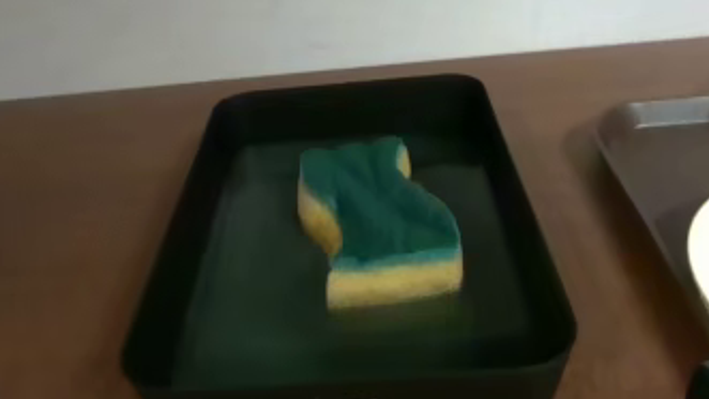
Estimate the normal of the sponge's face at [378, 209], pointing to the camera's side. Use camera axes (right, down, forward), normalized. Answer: [-0.11, -0.77, -0.62]
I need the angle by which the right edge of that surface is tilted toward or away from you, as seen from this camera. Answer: toward me by 8°
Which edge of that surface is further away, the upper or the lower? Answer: the upper edge
